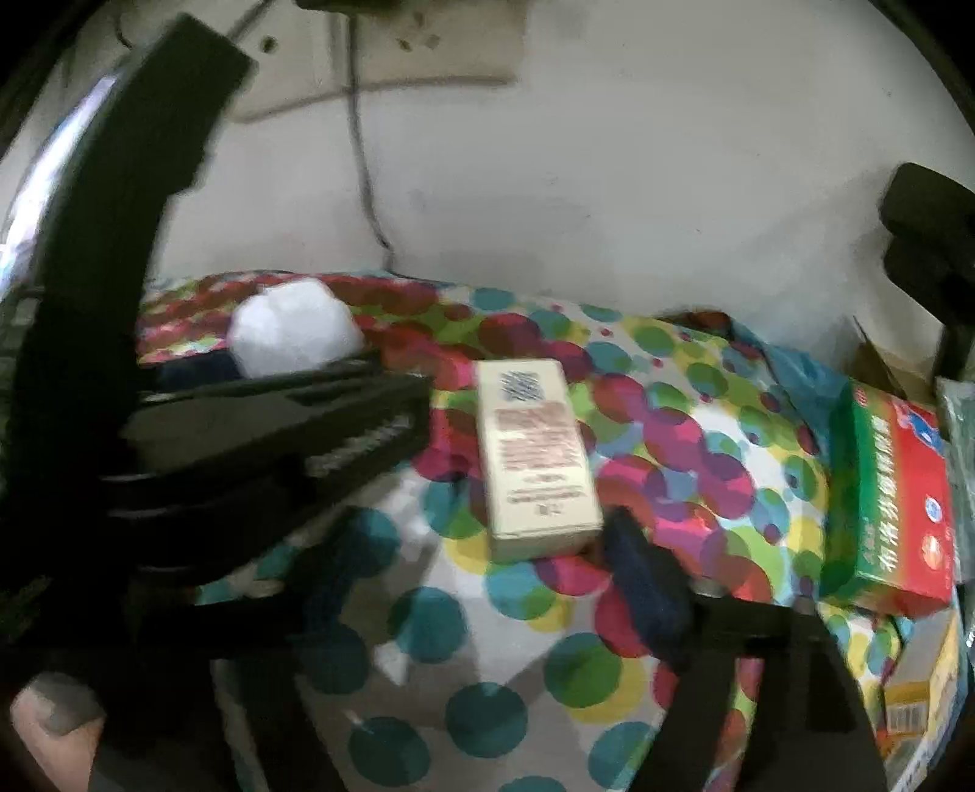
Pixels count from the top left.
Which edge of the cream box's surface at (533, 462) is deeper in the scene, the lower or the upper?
The upper edge.
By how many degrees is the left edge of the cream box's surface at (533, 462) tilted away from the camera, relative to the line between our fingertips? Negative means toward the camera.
-1
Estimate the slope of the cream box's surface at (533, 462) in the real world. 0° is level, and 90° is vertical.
4°.
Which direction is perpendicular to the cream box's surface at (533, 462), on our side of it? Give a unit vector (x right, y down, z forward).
[0.03, -0.57, -0.82]
